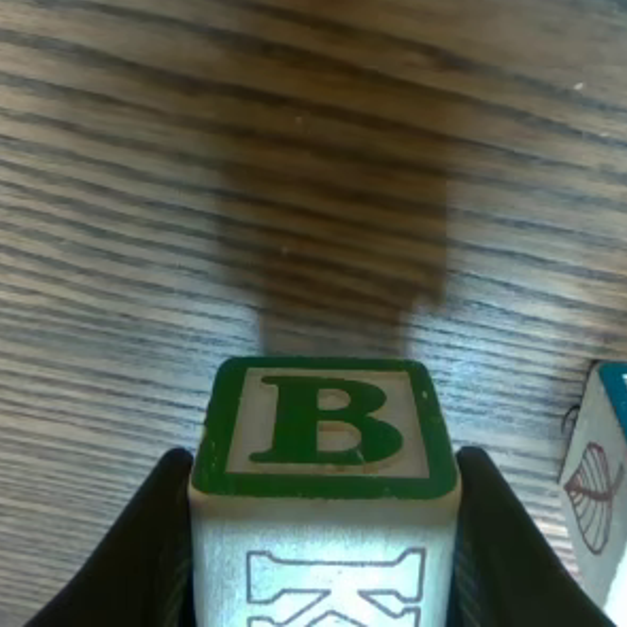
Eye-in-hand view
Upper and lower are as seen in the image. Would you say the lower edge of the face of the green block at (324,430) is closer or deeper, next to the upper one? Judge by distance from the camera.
closer
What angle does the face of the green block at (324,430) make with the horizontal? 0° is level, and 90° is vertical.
86 degrees
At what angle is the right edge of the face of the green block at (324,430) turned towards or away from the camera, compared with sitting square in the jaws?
0 degrees
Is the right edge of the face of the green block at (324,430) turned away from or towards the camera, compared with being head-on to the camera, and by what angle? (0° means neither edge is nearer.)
away by 2 degrees
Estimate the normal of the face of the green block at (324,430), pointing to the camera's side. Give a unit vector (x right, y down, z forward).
(0.01, -0.87, -0.49)
